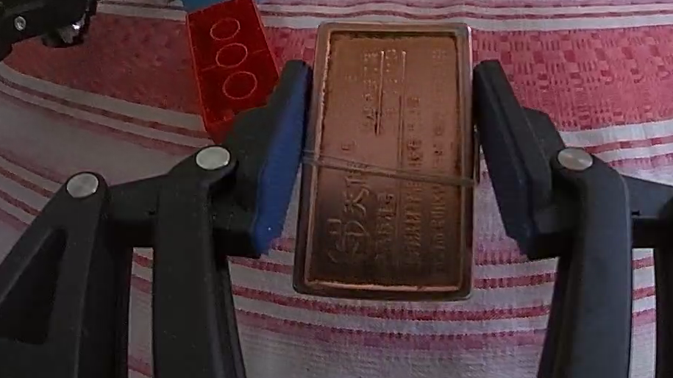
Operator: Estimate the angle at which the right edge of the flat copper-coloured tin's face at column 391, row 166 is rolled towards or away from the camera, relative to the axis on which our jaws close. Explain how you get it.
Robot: Normal (right, down, forward): (-0.16, -0.19, -0.97)
Line between the fingertips: (0.99, 0.03, -0.11)
Result: 4° towards
